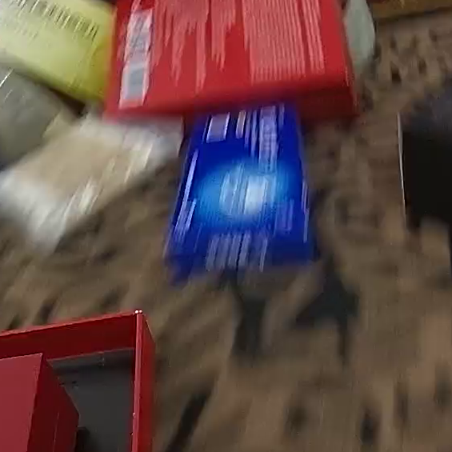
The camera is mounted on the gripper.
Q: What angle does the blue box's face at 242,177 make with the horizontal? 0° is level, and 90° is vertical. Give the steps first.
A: Normal (right, down, forward): (-0.21, -0.80, -0.56)
Up: (-0.19, -0.81, -0.55)
Result: 1°
